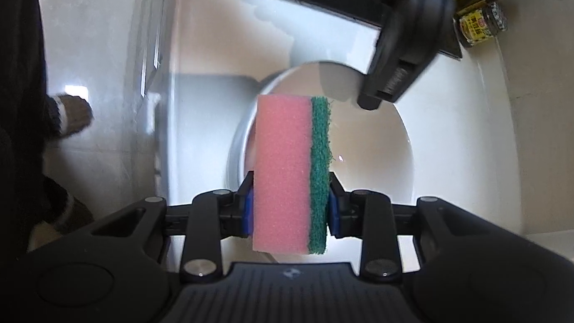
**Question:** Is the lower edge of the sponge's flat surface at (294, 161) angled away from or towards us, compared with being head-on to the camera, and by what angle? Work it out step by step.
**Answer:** Normal (right, down, forward): x=-0.07, y=0.01, z=-1.00
Result: 0 degrees.

